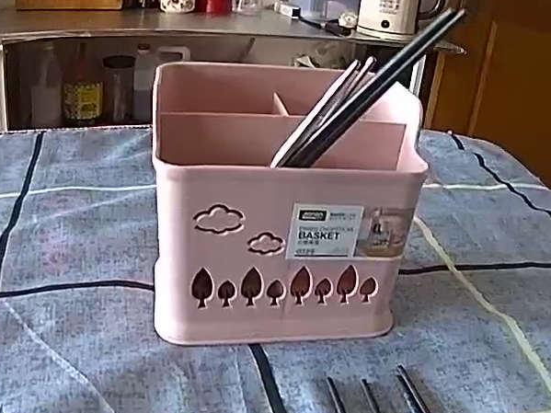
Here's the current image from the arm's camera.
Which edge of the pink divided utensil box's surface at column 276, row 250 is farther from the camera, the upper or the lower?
lower
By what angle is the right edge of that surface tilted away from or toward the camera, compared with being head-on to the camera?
11° away
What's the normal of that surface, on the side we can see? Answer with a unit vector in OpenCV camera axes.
x=0.15, y=0.48, z=-0.86
